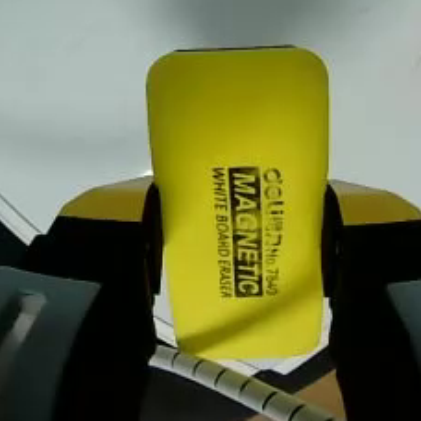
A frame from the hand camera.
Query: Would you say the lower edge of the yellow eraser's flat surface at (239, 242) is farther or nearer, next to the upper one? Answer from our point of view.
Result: Farther
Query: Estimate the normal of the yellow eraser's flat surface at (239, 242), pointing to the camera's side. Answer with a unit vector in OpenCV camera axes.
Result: x=-0.08, y=0.40, z=-0.91
